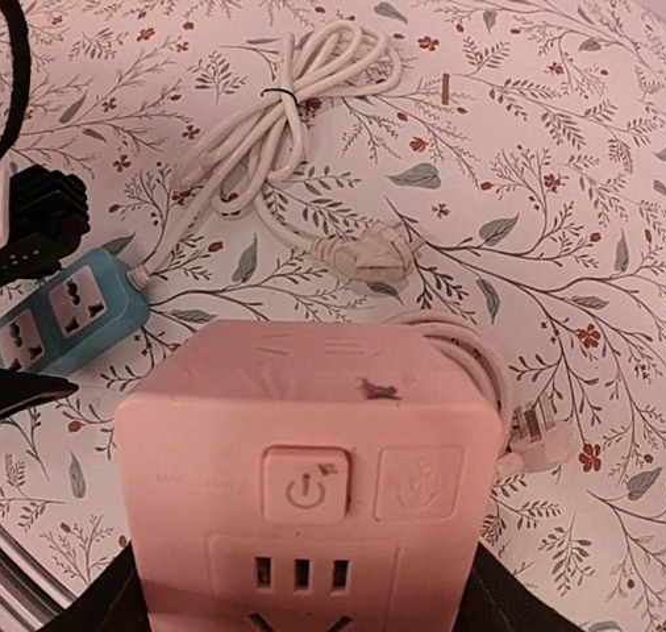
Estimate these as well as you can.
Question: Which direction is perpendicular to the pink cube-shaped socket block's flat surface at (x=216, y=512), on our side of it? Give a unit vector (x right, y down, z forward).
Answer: [0.04, 0.15, -0.99]

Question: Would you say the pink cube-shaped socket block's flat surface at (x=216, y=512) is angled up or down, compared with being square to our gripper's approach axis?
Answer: up

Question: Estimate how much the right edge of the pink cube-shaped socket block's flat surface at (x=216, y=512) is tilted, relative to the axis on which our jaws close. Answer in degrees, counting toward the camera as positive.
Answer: 2

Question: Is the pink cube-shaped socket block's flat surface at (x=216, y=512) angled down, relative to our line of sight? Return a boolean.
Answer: true

